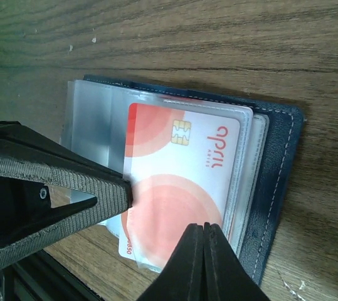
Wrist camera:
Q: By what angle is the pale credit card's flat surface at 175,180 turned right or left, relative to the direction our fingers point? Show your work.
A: Normal (right, down, forward): x=-0.44, y=0.14, z=-0.89
Fingers: x=0.12, y=-0.42, z=0.90
Result: left by 19°
